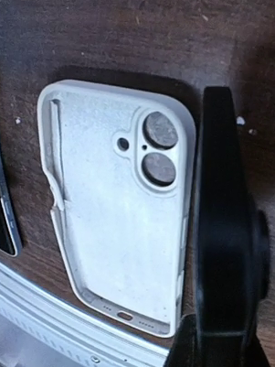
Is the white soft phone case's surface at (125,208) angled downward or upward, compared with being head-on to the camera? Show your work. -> Normal (right, down, forward): [-0.45, 0.49, -0.75]
Result: Downward
